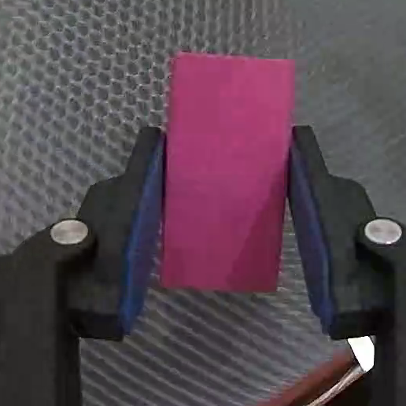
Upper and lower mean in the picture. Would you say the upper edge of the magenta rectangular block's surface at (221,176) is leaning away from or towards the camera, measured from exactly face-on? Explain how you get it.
Normal (right, down, forward): x=0.00, y=0.20, z=-0.98
Result: Towards.

